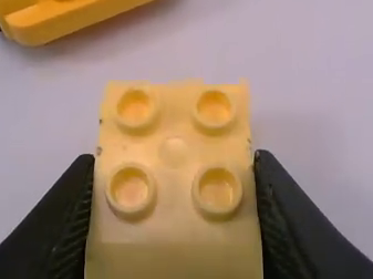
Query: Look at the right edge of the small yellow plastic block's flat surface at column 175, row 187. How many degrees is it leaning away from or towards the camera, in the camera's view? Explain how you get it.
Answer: Normal (right, down, forward): (0.04, -0.36, -0.93)
Result: away by 1 degree
